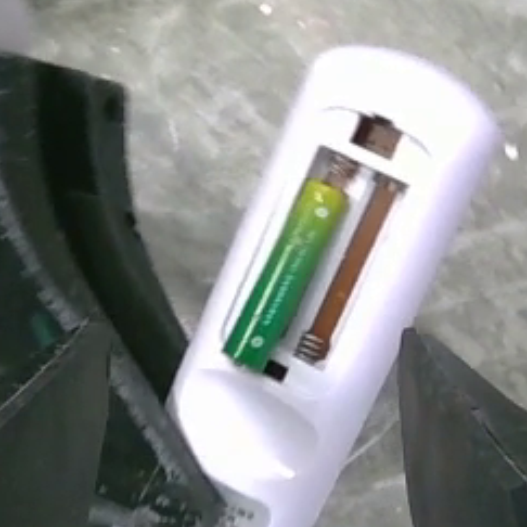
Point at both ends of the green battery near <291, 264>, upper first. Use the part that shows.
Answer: <341, 163> and <242, 365>
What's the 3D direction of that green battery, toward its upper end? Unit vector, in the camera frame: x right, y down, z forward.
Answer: x=0.43, y=-0.89, z=-0.15
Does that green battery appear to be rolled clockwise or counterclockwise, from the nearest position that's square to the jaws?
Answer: clockwise
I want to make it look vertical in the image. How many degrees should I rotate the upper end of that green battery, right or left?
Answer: turn it left by 26°
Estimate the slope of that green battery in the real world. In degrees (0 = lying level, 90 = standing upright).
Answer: 8°
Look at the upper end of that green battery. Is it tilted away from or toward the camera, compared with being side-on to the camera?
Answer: toward
